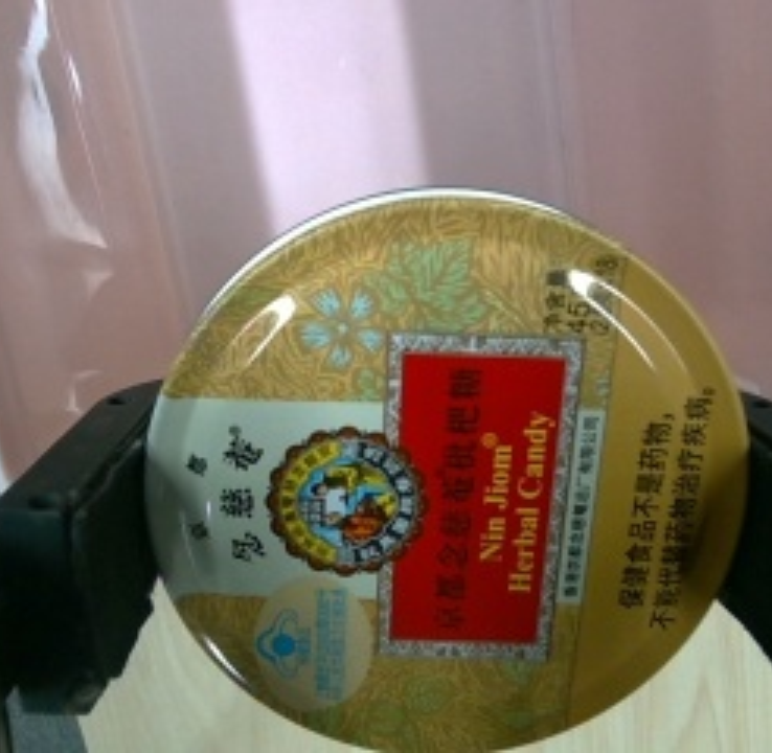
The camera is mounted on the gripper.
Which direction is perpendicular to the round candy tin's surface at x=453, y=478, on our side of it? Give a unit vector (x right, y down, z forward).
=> x=0.04, y=0.23, z=-0.97
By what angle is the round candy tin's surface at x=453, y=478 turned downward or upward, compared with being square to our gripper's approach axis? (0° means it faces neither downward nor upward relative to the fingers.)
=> 5° upward.
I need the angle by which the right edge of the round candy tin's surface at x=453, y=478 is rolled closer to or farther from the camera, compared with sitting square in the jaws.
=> 0°.
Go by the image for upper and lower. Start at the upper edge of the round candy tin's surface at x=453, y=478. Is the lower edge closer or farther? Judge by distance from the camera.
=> Farther.
